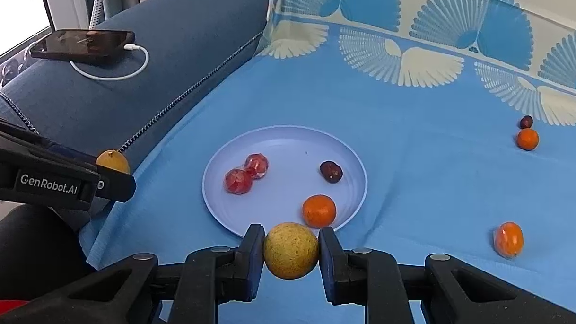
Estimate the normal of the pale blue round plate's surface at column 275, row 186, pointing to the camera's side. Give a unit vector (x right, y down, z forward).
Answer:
x=-0.01, y=-0.70, z=-0.72
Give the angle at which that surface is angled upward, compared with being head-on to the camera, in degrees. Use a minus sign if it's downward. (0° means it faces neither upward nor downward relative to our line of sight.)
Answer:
40
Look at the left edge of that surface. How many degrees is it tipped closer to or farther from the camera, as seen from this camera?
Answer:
Farther by 2 degrees.
